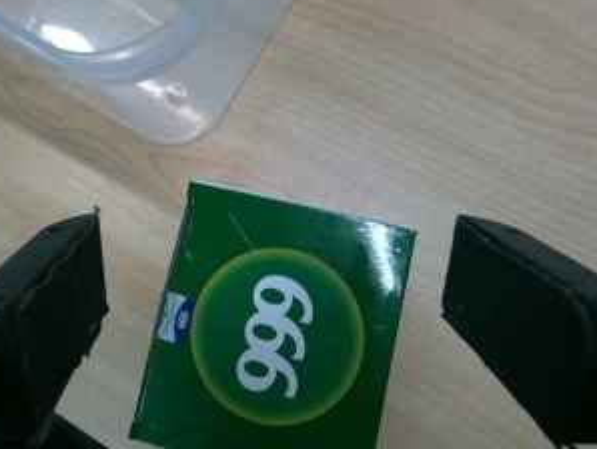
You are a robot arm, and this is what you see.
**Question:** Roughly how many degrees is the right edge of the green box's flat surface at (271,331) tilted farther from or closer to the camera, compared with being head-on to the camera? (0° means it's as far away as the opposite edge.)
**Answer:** 0 degrees.

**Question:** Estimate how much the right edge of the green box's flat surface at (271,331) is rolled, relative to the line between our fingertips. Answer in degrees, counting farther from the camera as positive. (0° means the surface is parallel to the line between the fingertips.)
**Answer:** -5

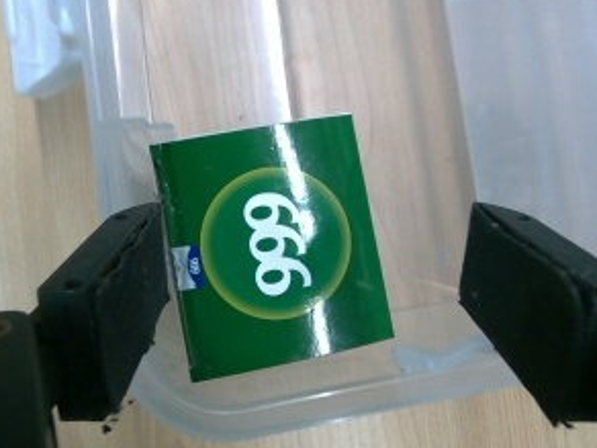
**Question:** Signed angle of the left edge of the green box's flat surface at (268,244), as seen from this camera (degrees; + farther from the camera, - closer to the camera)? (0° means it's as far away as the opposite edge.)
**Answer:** -6

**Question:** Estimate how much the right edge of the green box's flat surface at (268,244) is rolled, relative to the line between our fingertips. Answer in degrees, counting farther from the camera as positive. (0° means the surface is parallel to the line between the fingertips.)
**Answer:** 7

